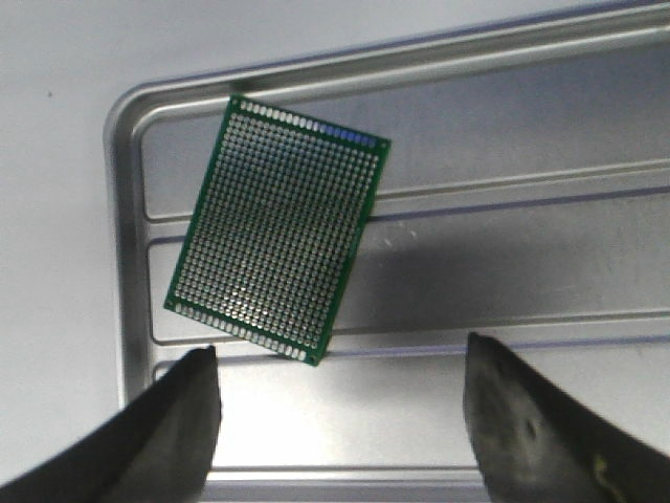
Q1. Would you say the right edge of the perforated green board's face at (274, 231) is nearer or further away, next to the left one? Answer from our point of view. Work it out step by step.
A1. Normal (right, down, forward): (-0.19, -0.01, -0.98)
Result: nearer

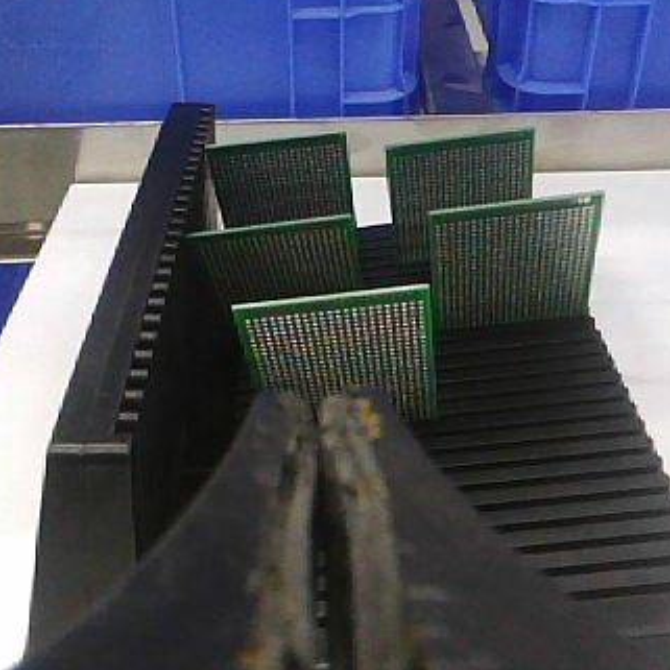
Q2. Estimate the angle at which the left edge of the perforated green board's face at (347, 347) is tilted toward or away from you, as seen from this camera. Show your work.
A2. Normal (right, down, forward): (0.08, 0.77, -0.63)
Result: toward by 8°

